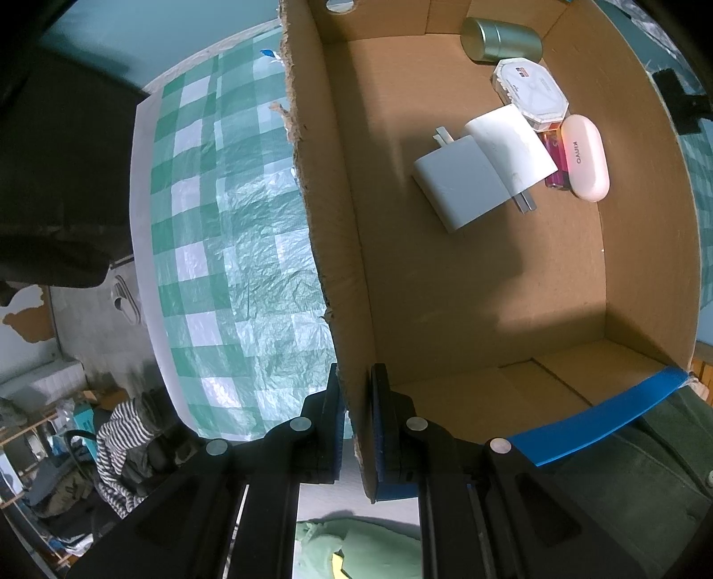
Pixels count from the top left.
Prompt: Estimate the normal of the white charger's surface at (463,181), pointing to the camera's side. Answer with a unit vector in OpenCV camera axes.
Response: (-0.12, 0.11, -0.99)

